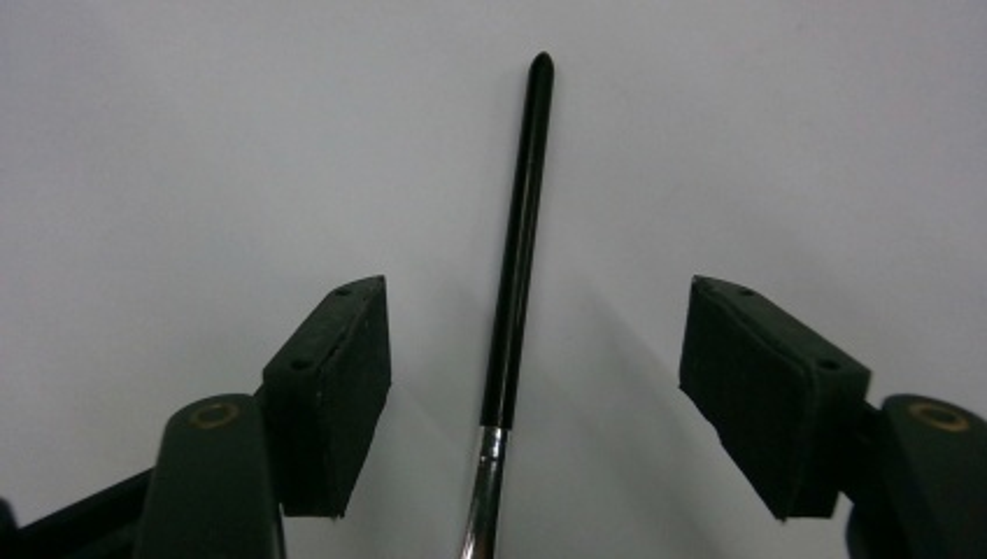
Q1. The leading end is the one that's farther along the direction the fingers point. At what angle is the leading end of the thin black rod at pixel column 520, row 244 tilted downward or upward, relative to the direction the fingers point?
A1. 54° up.

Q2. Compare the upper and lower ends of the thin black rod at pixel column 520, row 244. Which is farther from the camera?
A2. Upper.

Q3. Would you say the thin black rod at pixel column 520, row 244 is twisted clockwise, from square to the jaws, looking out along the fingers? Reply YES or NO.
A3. YES

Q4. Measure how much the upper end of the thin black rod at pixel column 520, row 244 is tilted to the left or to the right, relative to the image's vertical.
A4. 8° right.

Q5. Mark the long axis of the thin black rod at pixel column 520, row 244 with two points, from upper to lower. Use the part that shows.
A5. column 545, row 52 and column 496, row 426

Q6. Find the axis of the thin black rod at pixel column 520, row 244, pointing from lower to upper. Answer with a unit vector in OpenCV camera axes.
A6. (0.14, -0.94, 0.31)

